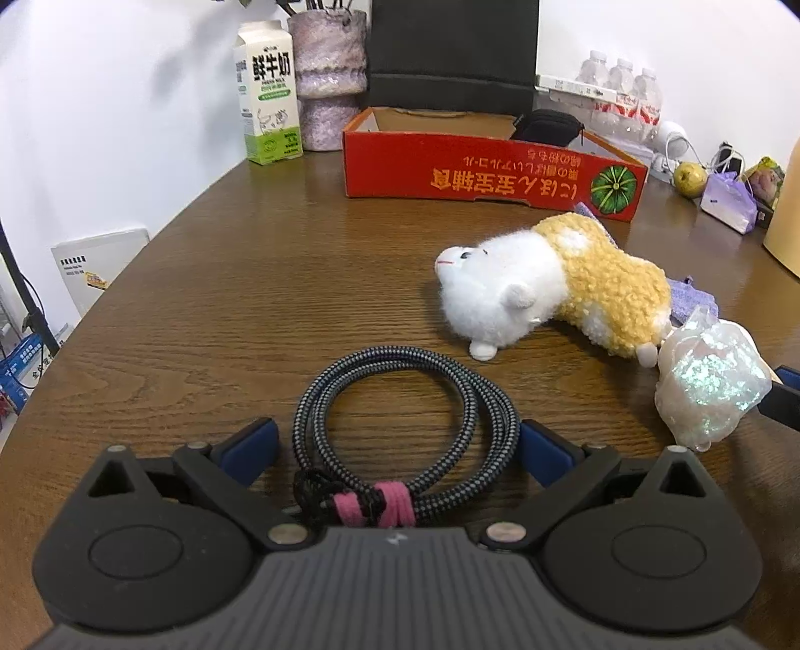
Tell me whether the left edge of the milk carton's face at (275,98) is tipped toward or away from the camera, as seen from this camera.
Toward
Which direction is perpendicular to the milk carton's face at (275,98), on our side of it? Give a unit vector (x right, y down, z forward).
[0.61, 0.49, -0.62]
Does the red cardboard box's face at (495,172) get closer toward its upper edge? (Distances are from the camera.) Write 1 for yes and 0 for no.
1
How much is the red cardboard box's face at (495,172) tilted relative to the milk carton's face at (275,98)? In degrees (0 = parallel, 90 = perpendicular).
40°
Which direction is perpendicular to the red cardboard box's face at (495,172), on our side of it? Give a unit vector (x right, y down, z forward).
[-0.04, 0.67, -0.74]
